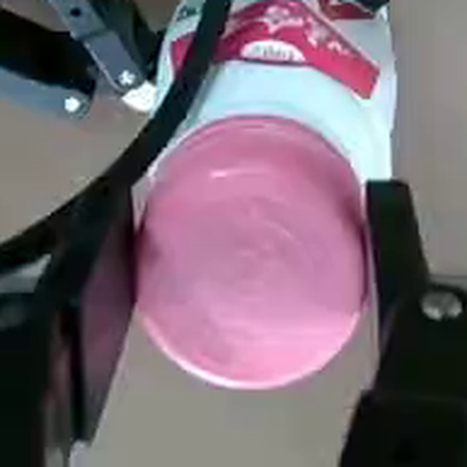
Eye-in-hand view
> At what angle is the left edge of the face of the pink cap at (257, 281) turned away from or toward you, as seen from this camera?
3 degrees away.
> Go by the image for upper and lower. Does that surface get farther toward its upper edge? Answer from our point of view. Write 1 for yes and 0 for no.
0
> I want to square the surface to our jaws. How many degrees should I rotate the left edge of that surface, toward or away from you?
0 degrees.
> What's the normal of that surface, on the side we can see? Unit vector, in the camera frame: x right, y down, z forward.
(-0.07, 0.24, -0.97)
